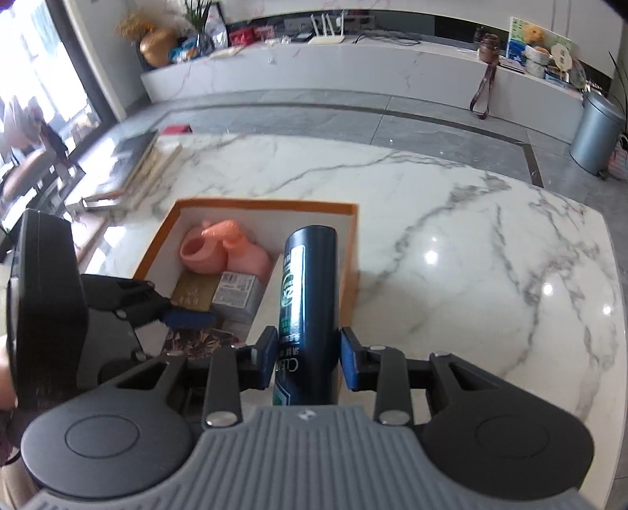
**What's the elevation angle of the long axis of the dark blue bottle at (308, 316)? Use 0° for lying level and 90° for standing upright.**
7°

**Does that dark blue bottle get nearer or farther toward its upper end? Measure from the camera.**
Farther

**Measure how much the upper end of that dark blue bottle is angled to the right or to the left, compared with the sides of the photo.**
2° to the right

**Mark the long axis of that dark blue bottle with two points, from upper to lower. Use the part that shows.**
(310, 225) and (306, 406)

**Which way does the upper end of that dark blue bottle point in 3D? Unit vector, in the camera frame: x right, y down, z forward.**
(0.02, -0.88, 0.48)

